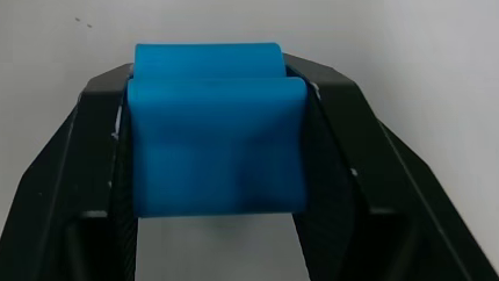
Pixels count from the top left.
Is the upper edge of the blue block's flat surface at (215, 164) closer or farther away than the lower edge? Closer
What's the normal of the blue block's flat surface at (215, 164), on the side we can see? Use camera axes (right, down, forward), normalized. (0.17, 0.10, -0.98)
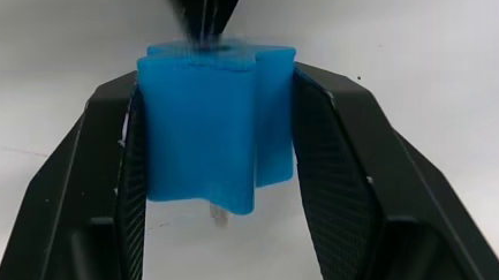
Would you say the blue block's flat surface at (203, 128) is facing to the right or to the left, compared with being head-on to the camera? Left
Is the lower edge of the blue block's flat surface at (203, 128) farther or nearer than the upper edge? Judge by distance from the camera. Farther
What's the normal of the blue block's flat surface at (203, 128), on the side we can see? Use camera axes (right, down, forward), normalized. (-0.08, 0.31, -0.95)
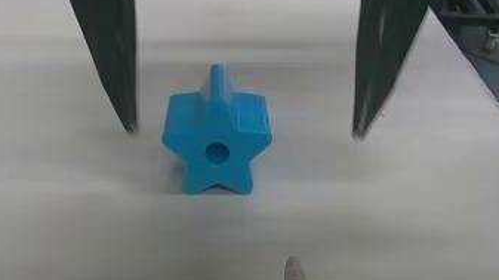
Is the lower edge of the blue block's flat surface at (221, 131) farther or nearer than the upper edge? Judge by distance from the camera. Farther
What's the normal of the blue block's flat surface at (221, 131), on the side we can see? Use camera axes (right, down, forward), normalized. (-0.02, 0.39, -0.92)
